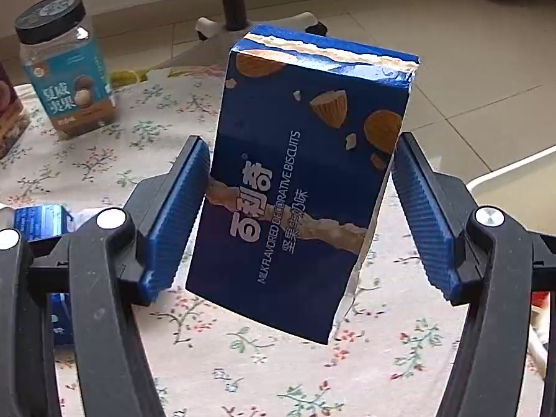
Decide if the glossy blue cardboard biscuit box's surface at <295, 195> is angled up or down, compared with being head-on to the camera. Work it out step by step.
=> Normal (right, down, forward): (-0.29, 0.33, -0.90)
Result: Down.
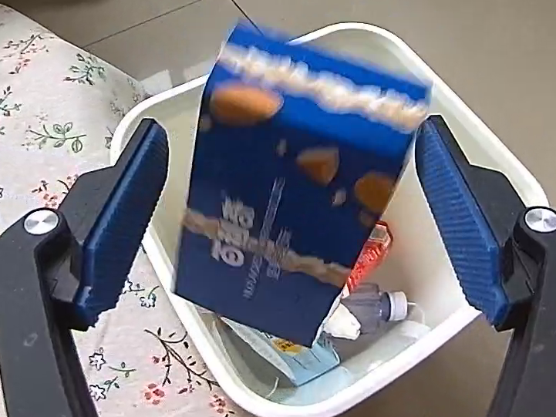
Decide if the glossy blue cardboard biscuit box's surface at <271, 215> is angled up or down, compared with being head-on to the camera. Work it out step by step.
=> Normal (right, down, forward): (-0.24, 0.53, -0.81)
Result: Down.
